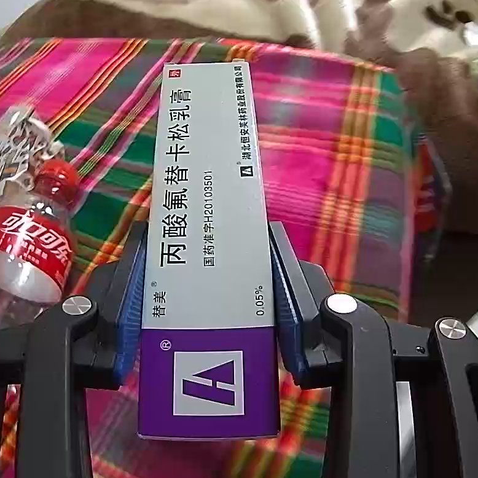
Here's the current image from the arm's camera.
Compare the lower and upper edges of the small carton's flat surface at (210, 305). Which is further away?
upper
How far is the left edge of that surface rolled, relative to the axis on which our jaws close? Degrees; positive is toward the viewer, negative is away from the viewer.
-5
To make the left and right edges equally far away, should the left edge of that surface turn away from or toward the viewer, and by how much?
turn it toward the viewer by 3 degrees
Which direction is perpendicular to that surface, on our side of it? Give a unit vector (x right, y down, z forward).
(0.00, -0.43, -0.90)
